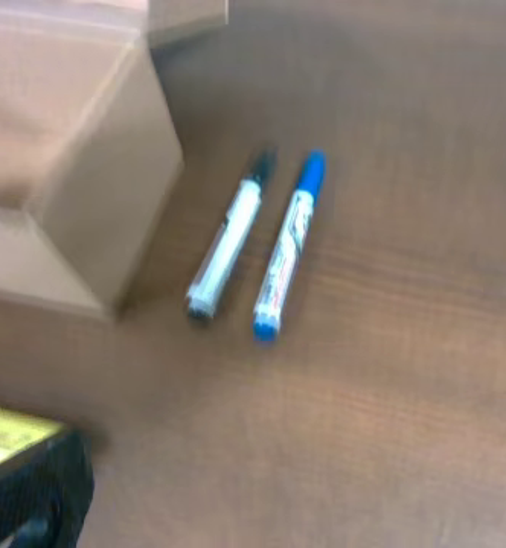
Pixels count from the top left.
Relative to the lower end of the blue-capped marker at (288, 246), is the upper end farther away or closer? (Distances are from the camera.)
farther away

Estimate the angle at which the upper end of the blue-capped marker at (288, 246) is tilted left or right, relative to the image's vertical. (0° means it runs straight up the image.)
18° right

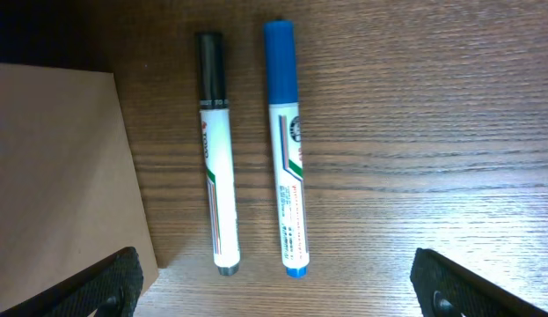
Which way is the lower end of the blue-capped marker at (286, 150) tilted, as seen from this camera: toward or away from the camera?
away

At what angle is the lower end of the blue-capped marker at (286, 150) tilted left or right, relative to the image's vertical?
4° right

